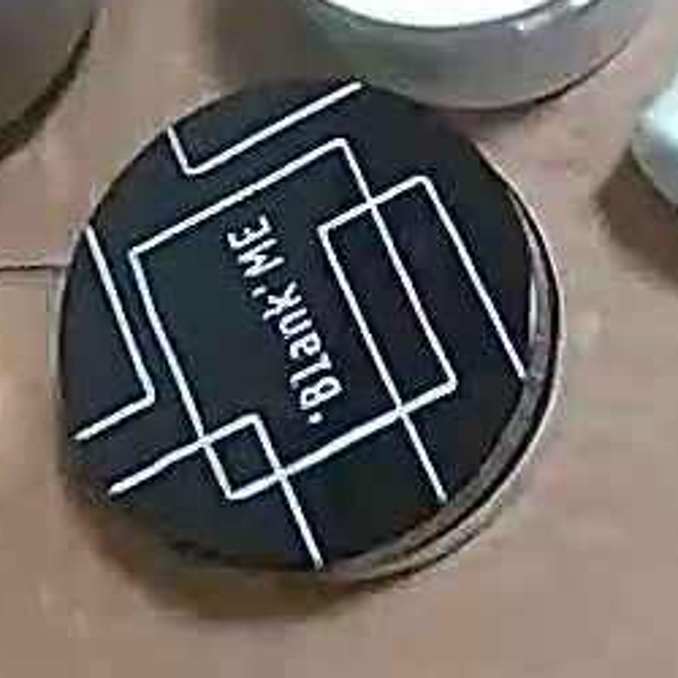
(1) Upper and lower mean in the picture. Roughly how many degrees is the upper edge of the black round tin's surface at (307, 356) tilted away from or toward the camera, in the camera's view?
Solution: 11 deg away
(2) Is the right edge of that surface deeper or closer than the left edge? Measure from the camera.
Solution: closer
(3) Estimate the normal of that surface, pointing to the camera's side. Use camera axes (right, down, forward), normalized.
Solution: (-0.26, -0.19, -0.95)
